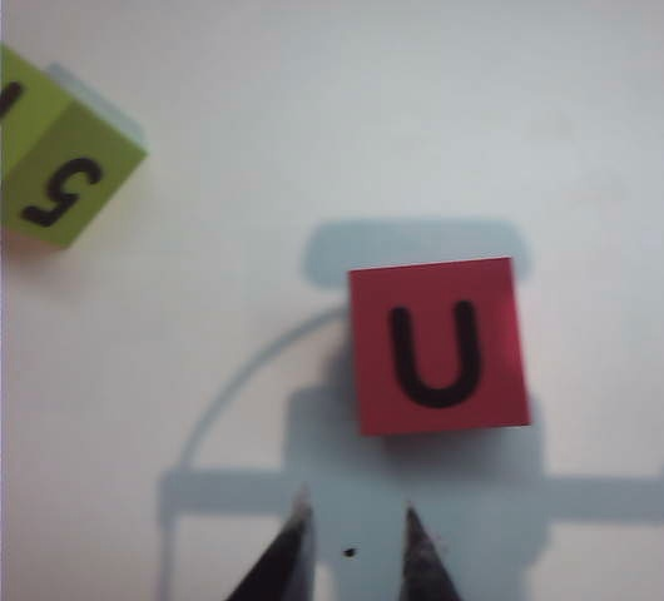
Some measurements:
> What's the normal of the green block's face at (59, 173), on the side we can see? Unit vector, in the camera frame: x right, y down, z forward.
(0.76, 0.61, -0.22)
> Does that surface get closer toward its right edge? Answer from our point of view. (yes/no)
no
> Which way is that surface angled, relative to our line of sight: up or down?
down
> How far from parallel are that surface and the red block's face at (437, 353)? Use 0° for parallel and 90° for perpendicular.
90°
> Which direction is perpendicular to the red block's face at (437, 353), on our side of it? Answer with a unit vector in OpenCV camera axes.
(-0.17, -0.14, -0.98)
